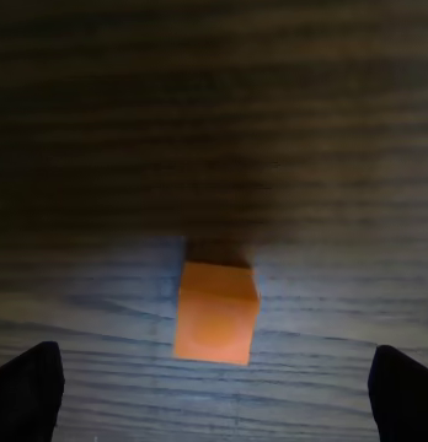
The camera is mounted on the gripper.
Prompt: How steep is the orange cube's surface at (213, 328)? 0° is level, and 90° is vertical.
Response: 5°

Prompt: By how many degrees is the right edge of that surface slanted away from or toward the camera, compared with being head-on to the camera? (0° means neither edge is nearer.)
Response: Away by 1°

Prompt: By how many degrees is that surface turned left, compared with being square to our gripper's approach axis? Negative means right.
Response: -5

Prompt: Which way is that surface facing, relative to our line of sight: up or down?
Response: Down

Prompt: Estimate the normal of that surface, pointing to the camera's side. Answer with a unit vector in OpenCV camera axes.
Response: (0.01, 0.12, -0.99)

